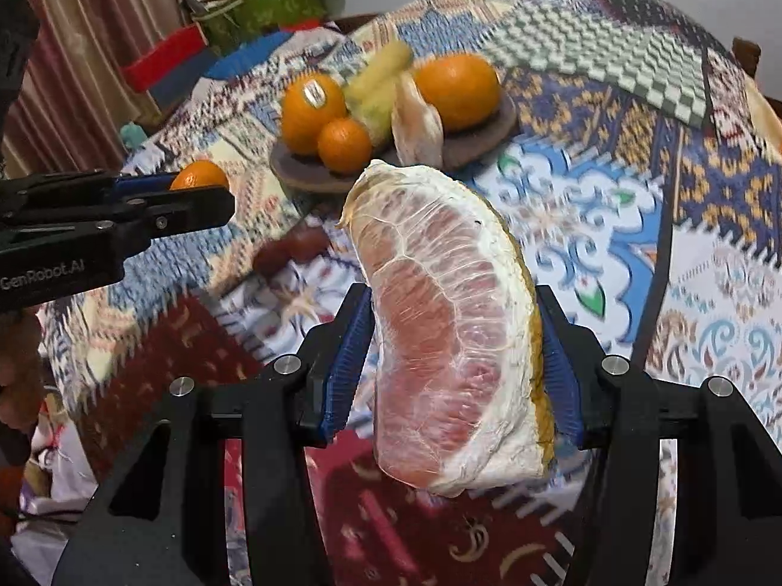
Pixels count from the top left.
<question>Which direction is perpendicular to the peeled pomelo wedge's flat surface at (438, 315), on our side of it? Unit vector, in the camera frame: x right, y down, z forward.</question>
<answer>(-0.49, -0.33, -0.81)</answer>
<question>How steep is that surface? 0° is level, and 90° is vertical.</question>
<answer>18°</answer>
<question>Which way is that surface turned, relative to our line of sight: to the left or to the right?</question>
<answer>to the left</answer>
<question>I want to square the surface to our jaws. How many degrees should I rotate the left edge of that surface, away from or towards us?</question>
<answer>turn it towards us by 22°</answer>
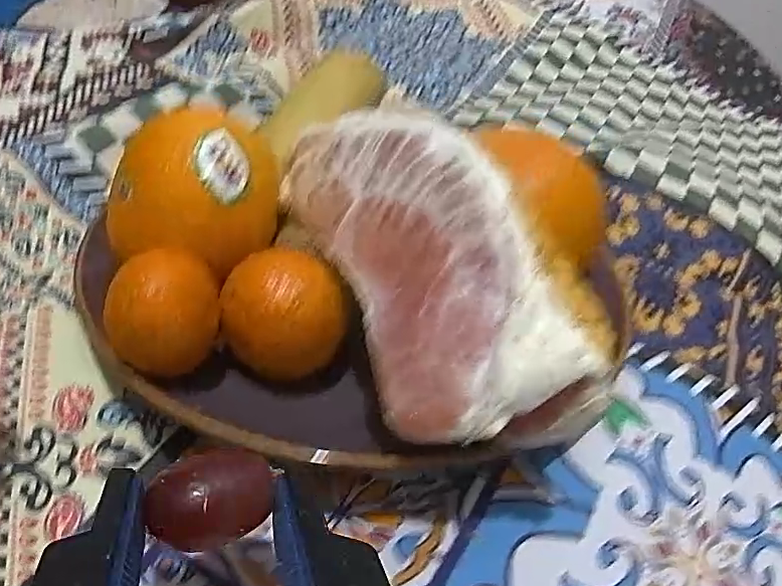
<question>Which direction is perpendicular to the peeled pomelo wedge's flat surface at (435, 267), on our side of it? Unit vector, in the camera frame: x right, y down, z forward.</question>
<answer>(-0.54, -0.39, -0.75)</answer>
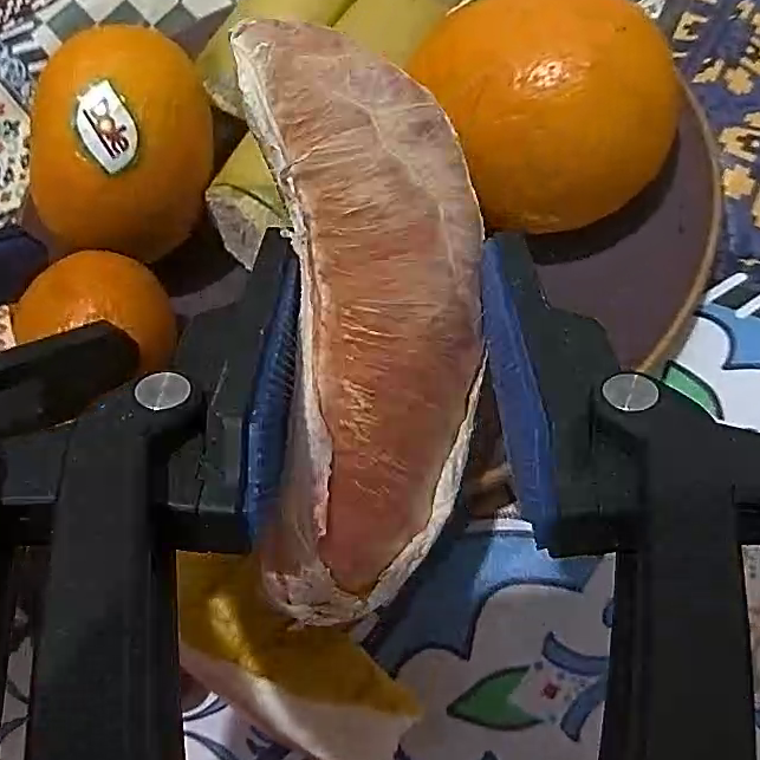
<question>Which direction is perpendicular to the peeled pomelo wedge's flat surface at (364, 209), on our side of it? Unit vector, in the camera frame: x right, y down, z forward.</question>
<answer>(0.41, -0.24, -0.88)</answer>
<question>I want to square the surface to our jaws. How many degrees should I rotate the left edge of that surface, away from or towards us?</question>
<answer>turn it away from us by 24°</answer>
